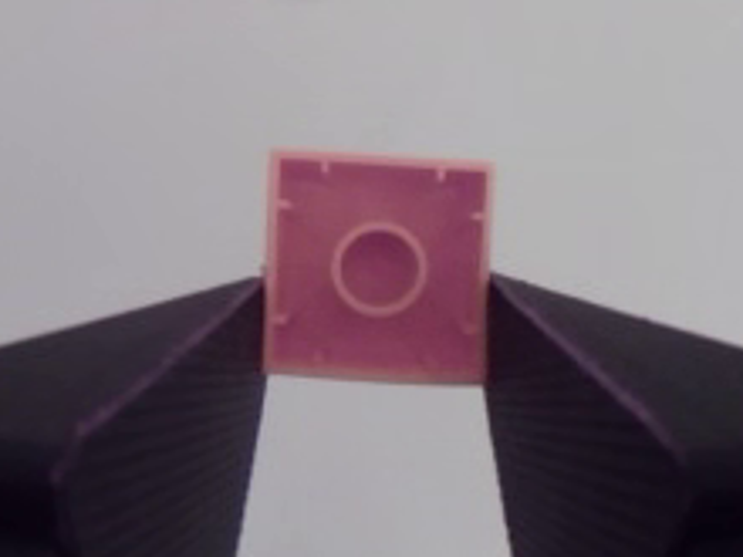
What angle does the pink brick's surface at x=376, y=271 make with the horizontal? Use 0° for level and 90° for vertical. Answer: 26 degrees
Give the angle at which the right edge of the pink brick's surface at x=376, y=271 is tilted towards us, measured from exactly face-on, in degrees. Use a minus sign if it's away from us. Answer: 2
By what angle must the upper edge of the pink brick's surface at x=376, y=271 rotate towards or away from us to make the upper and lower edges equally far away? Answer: turn it away from us by 4 degrees
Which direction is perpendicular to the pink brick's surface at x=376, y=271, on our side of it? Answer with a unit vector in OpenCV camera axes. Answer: [-0.05, 0.08, -1.00]
